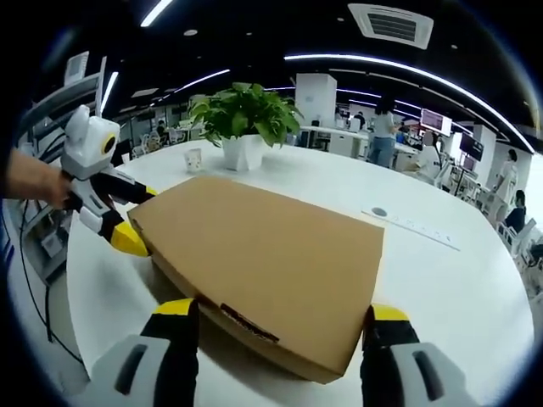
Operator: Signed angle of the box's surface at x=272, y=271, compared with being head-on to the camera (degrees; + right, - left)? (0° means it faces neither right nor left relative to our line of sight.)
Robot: -1
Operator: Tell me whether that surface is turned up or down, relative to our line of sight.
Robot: Up
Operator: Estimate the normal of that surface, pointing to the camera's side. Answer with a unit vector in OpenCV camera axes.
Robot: x=-0.01, y=-0.88, z=-0.47
